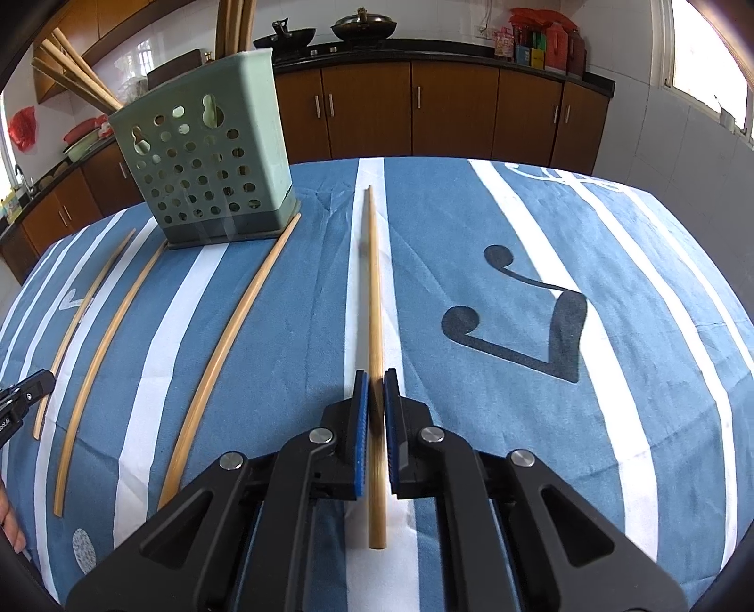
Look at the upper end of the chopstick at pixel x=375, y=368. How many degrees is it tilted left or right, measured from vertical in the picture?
1 deg left

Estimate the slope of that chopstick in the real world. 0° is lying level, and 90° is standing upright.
1 deg

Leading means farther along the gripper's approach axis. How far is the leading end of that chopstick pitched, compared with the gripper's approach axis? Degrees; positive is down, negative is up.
-34

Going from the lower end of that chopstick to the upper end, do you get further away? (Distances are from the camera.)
Yes

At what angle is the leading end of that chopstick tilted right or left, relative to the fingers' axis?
1 deg left

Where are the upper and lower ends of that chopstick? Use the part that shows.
x=373, y=185 and x=379, y=549

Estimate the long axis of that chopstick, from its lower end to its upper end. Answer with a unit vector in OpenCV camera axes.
x=-0.02, y=-0.75, z=0.66

